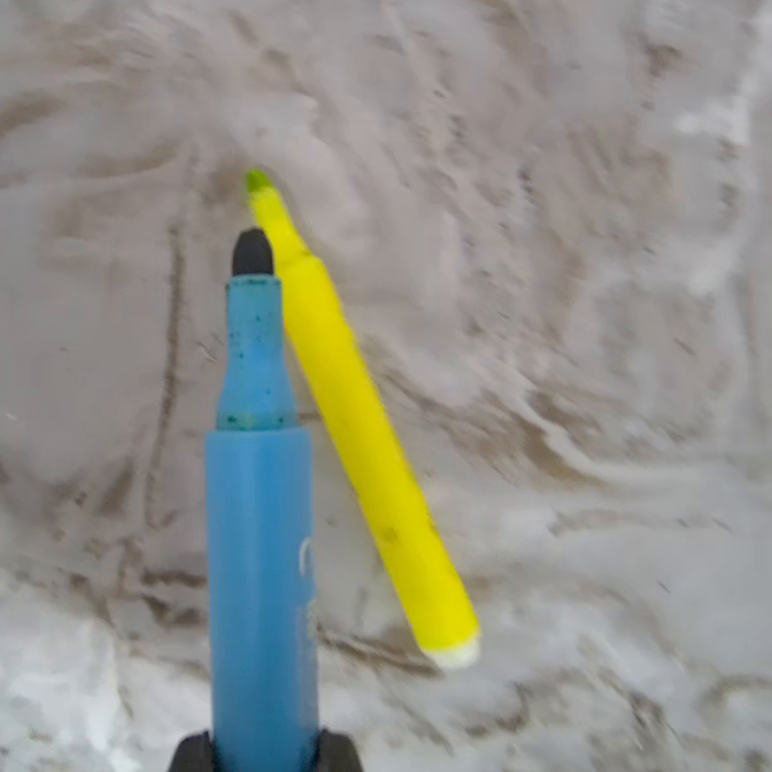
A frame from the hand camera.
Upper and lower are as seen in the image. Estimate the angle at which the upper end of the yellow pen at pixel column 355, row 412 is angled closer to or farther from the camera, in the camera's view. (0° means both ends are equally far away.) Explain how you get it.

Ends: upper column 255, row 167; lower column 458, row 669
Axis, lower to upper (right, down, forward): x=-0.40, y=-0.92, z=0.02
Result: 0 deg

